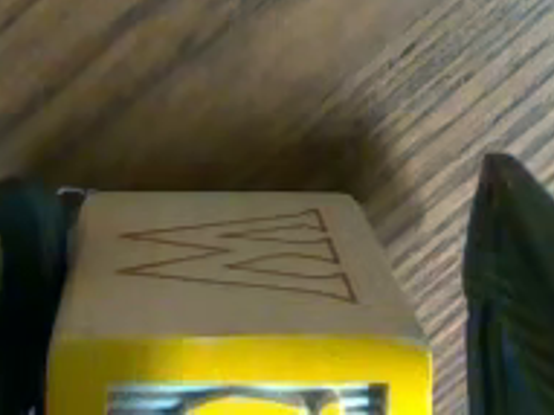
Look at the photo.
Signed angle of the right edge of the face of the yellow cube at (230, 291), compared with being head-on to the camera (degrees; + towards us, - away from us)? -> -5
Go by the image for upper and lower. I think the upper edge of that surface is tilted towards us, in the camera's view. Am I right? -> No.
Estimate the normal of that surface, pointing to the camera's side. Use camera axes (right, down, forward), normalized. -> (0.05, -0.92, -0.38)
